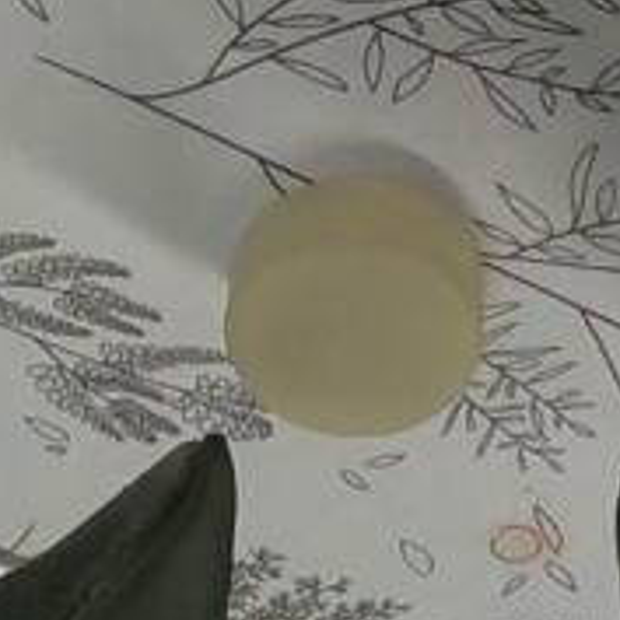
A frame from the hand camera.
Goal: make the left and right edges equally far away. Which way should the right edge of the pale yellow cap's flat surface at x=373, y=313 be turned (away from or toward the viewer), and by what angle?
Turn it 5° away from the viewer.
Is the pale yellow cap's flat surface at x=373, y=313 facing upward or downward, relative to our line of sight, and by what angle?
33° downward.
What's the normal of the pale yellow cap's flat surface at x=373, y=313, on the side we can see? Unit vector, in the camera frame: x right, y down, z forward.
[-0.11, 0.54, -0.84]
